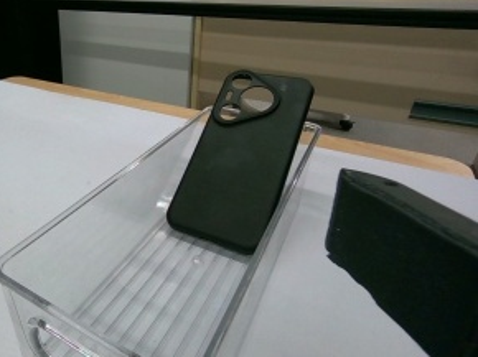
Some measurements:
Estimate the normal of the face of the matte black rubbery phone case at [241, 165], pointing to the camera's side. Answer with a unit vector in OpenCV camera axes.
[-0.05, -0.44, -0.90]
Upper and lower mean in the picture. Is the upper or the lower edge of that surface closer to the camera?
Lower.
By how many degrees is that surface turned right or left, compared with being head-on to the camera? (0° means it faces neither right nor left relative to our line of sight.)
3 degrees left.
